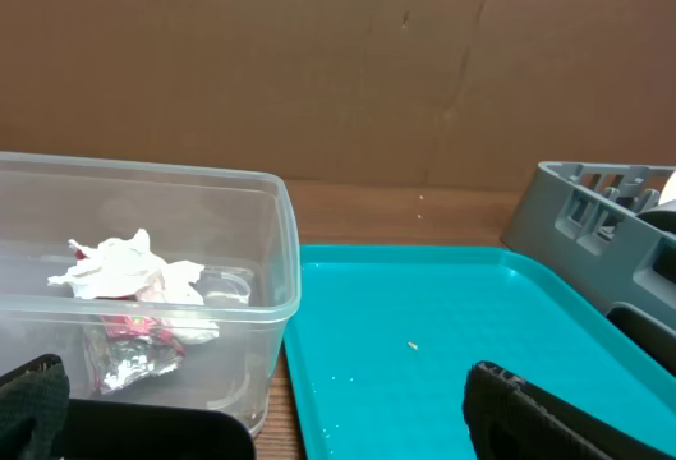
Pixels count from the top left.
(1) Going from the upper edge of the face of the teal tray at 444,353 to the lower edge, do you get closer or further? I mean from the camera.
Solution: closer
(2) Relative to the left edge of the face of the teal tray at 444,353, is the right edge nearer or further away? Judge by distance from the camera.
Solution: further away
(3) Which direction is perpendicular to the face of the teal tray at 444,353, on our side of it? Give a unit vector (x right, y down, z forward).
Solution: x=0.18, y=-0.86, z=-0.48
